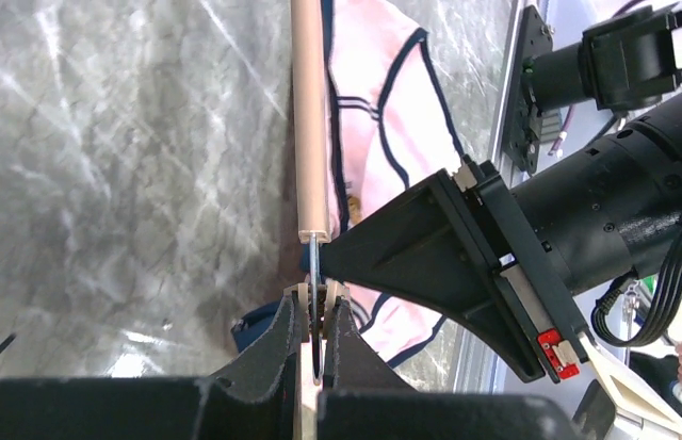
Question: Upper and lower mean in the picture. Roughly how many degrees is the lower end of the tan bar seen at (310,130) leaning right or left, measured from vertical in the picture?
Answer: right by 2°

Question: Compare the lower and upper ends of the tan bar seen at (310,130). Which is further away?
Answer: upper

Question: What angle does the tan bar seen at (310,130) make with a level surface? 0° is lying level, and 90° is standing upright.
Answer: 1°

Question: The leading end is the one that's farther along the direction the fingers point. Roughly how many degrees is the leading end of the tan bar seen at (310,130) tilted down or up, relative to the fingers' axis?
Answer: up by 41°

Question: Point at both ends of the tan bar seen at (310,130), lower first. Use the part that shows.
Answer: (314,242) and (306,0)

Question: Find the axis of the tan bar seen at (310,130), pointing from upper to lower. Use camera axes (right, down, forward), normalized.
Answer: [0.03, 1.00, -0.07]

